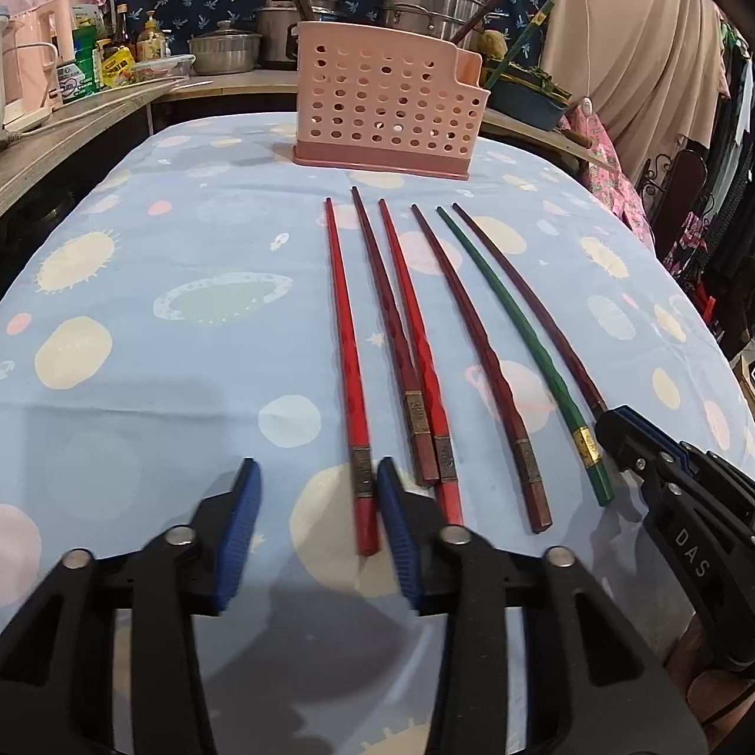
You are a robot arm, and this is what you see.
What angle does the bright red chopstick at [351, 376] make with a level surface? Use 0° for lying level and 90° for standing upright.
0°
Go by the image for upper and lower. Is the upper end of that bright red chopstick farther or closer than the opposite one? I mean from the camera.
farther
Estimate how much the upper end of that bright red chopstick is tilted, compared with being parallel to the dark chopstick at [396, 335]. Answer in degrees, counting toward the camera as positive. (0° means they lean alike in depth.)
1
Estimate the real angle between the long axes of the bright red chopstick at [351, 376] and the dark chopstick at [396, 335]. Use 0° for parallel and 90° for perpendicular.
1°
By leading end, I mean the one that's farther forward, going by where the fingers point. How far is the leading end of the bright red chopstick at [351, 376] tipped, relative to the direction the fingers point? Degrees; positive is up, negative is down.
38
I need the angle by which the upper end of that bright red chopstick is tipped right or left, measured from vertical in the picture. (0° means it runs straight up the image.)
left by 7°
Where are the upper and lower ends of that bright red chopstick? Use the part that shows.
[327, 198] and [369, 556]
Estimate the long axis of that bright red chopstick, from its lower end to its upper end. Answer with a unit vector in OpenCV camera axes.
x=-0.14, y=-0.81, z=0.56
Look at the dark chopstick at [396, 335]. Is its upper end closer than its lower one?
no
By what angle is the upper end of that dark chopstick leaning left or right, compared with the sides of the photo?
left by 14°
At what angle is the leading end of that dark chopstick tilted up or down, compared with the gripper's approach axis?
up by 37°
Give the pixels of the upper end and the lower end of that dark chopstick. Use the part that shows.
[352, 187] and [429, 485]
